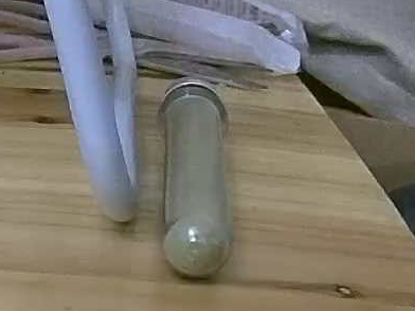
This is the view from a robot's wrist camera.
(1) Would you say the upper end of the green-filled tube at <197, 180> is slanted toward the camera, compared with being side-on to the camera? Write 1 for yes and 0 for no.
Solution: 0
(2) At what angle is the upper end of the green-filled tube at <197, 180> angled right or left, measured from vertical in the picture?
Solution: Left by 1 degree.
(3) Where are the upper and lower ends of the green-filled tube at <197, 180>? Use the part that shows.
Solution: <193, 80> and <198, 280>
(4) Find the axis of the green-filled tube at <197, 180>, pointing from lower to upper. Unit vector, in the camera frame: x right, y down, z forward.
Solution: x=-0.02, y=-0.44, z=0.90
